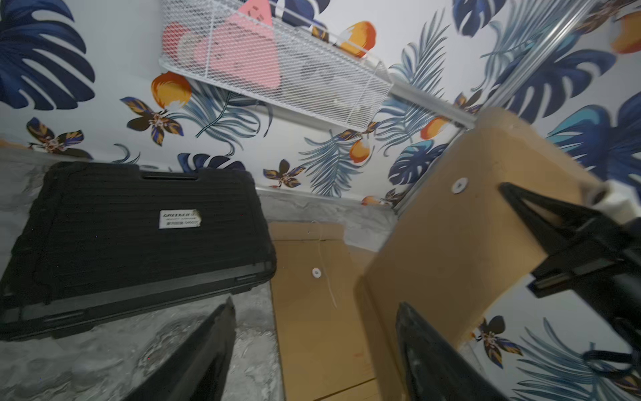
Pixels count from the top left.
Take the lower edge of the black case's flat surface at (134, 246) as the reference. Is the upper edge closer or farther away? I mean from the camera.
farther away

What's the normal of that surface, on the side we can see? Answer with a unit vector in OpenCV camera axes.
[0.41, -0.67, -0.62]

